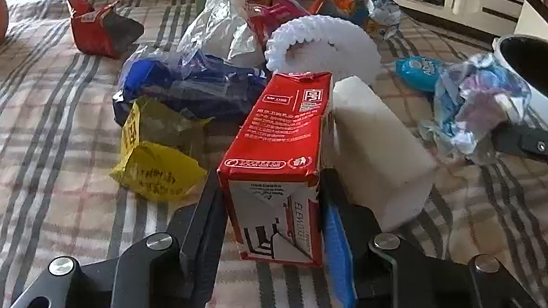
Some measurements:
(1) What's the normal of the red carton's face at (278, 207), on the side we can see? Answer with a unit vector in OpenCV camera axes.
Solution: [-0.17, 0.55, -0.82]
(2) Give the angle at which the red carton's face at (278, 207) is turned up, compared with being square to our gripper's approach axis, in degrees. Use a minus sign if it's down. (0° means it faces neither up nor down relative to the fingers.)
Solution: -9
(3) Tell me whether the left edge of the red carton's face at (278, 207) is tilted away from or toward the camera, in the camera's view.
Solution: Away from the camera
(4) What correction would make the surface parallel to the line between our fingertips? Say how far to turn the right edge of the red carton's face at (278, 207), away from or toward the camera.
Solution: Turn it 10 degrees away from the camera
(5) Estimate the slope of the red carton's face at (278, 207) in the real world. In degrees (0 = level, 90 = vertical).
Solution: 75 degrees
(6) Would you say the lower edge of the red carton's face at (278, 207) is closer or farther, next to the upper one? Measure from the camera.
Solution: Farther
